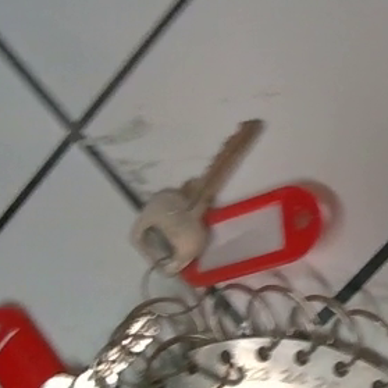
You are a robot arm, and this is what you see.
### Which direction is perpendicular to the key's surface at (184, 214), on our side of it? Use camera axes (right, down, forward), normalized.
(-0.54, -0.07, -0.84)

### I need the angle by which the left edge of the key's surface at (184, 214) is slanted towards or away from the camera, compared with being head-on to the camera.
Away by 33 degrees

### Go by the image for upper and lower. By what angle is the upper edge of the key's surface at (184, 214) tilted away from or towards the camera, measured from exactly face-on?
Away by 3 degrees

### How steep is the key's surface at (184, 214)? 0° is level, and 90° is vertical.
0 degrees

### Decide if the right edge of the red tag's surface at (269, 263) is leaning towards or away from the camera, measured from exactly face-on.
Towards

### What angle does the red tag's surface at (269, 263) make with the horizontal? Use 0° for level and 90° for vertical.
5 degrees

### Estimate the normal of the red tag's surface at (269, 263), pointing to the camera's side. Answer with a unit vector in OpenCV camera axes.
(-0.60, -0.11, -0.79)

